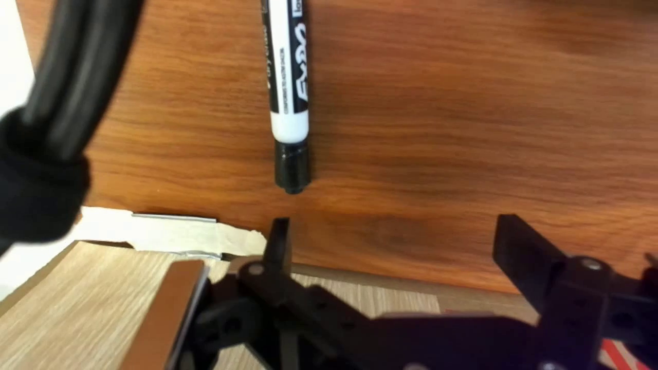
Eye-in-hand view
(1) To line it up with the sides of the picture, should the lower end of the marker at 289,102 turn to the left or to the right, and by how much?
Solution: Turn it 3 deg left
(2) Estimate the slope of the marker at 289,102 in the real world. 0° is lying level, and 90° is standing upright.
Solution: 3 deg
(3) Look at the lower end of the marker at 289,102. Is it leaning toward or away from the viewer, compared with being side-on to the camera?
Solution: Away
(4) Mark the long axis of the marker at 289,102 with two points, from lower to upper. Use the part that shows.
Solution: 294,193 and 283,0
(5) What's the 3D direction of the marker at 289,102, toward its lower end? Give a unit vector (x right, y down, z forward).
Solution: [0.00, 0.86, 0.50]
